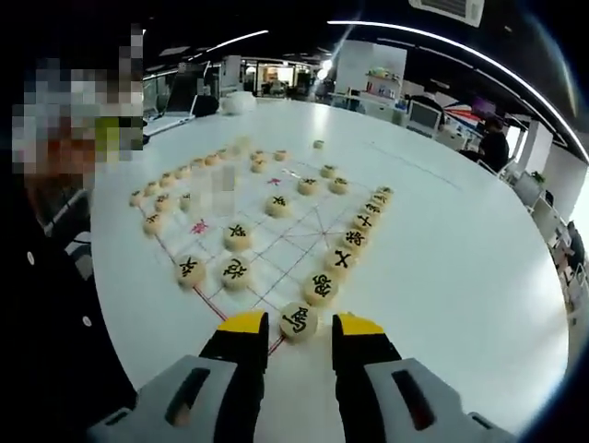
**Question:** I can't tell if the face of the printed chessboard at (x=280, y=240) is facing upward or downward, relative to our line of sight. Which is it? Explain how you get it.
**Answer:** Normal (right, down, forward): (0.06, -0.75, -0.66)
Result: up

